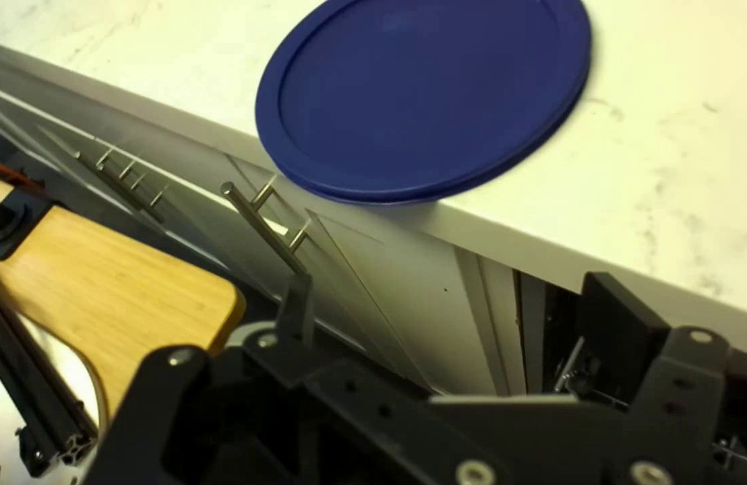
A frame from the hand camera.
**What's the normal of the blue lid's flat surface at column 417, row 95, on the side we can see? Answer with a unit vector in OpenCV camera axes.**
(-0.29, -0.51, -0.81)

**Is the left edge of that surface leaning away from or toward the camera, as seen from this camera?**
away from the camera

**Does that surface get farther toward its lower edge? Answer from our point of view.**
no

